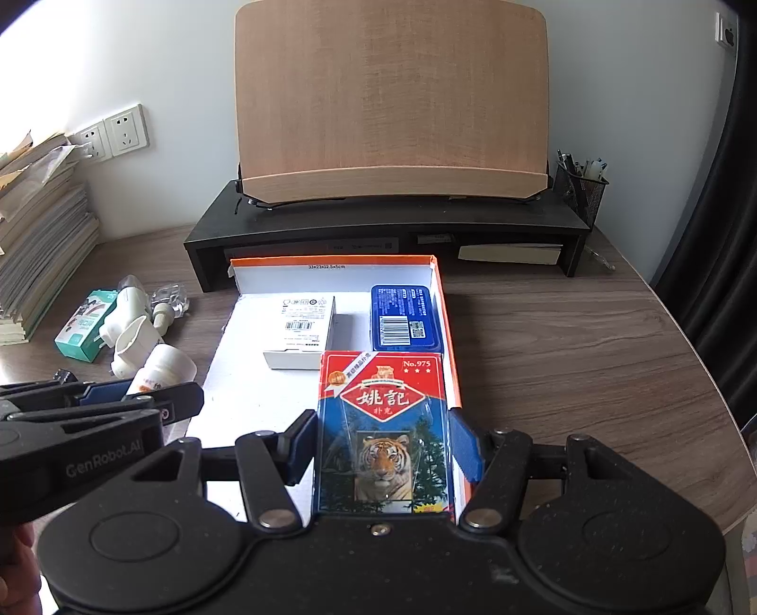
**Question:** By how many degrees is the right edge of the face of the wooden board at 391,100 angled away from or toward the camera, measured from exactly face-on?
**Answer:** away by 4 deg

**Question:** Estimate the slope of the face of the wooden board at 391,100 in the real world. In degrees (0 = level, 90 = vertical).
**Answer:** 75 deg

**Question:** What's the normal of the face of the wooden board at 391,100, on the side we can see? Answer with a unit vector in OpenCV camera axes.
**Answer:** [0.04, 0.44, -0.89]

